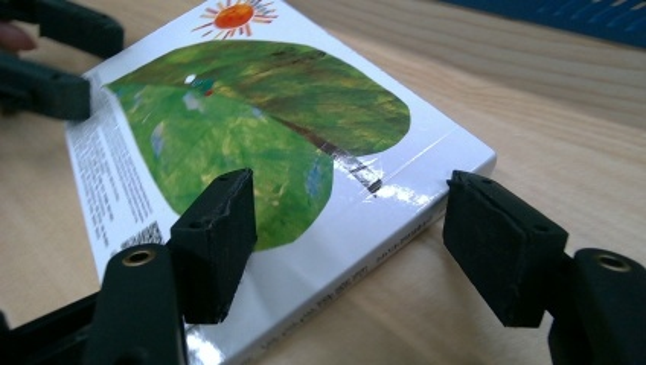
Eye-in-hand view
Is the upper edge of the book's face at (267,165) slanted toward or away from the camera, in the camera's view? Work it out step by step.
Normal (right, down, forward): (-0.20, -0.51, -0.84)
Result: Away.
